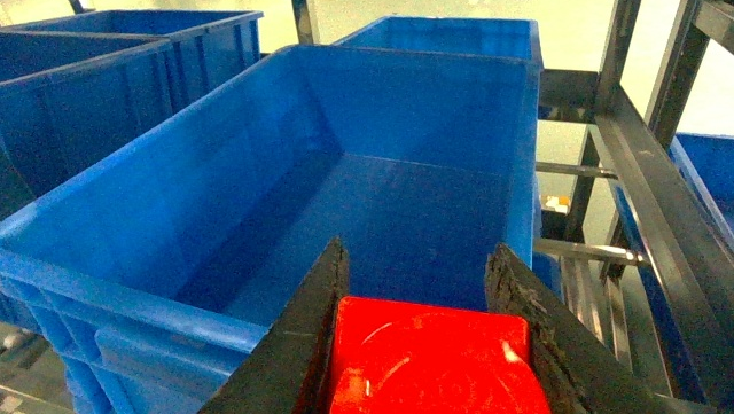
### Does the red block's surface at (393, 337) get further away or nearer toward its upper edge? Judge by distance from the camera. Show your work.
Normal (right, down, forward): (-0.13, -0.78, -0.62)
Result: further away

